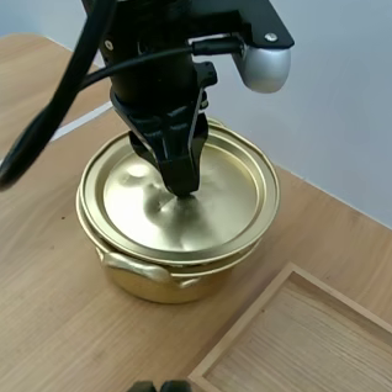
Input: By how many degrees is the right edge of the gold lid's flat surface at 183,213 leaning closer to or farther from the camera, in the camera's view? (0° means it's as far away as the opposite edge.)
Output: farther from the camera by 6°
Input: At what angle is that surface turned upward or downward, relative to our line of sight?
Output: upward by 42°
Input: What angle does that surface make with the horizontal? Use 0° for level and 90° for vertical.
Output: 4°
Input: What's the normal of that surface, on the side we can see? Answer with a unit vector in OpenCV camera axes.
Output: [0.10, -0.69, -0.71]
